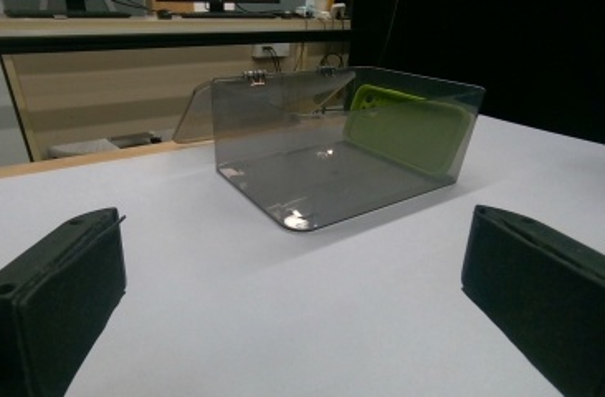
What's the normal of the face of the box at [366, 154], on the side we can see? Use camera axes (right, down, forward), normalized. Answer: (0.57, 0.41, -0.71)
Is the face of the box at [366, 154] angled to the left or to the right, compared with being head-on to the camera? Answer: right
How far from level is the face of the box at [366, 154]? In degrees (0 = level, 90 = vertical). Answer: 90 deg
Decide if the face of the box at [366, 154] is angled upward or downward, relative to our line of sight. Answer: down
